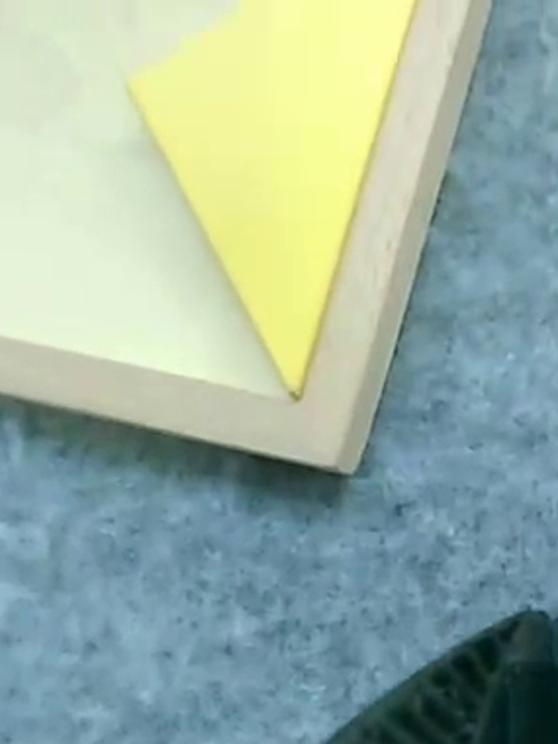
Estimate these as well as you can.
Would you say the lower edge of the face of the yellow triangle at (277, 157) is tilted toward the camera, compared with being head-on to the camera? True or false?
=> true
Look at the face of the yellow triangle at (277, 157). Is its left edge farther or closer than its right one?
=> farther
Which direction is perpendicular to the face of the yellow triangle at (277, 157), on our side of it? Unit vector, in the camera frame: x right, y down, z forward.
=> [-0.46, -0.26, -0.85]
